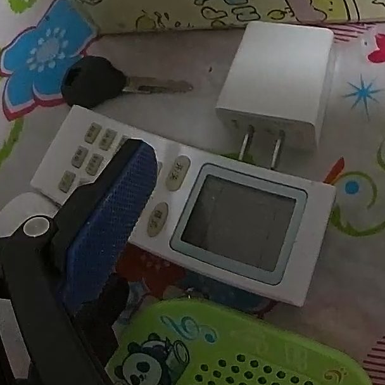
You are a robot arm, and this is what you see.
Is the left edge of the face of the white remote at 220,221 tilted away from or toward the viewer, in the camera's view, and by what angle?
15° away.

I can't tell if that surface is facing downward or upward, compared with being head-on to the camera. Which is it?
Up.

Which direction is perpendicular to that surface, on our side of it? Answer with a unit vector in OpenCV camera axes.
x=-0.30, y=-0.32, z=-0.90

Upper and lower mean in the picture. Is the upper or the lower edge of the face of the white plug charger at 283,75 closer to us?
Lower.

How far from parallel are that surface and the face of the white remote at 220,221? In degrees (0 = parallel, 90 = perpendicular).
2°.

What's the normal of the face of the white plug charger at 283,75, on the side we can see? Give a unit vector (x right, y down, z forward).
x=-0.31, y=-0.29, z=-0.90

